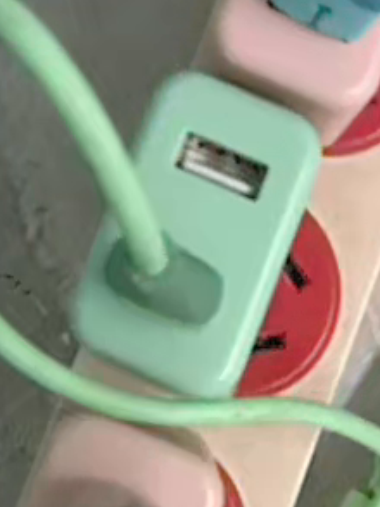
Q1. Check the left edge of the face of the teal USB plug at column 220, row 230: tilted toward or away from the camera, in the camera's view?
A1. Away.

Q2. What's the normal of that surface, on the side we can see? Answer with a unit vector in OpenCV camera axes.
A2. x=-0.18, y=0.00, z=-0.98

